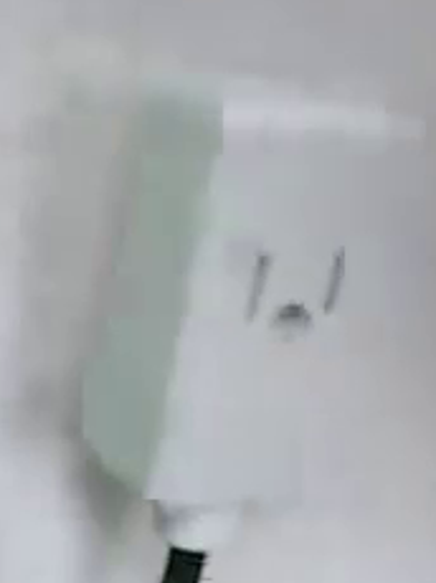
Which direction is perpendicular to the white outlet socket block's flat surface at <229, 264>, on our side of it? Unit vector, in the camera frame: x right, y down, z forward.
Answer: x=0.10, y=0.19, z=-0.98
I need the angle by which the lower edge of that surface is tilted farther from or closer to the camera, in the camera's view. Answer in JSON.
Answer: {"direction": "farther", "degrees": 10}
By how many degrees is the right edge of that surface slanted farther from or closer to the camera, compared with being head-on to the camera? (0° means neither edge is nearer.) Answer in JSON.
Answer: {"direction": "farther", "degrees": 7}
